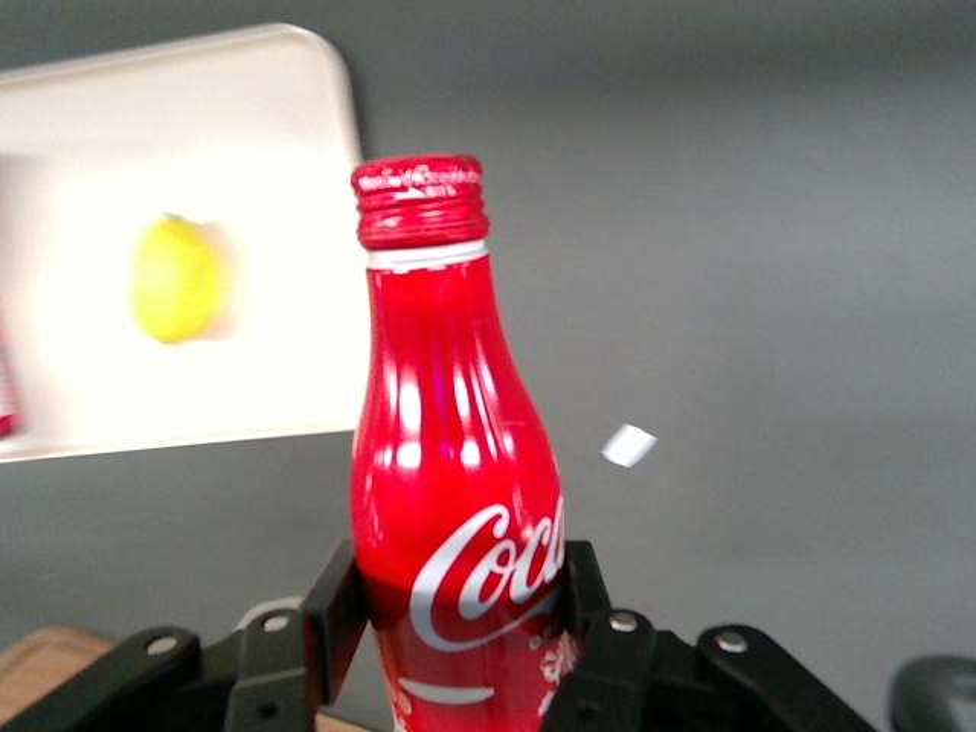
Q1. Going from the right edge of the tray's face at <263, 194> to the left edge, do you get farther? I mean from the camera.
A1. Yes.

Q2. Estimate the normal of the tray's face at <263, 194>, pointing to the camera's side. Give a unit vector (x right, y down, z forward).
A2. x=-0.10, y=0.18, z=-0.98

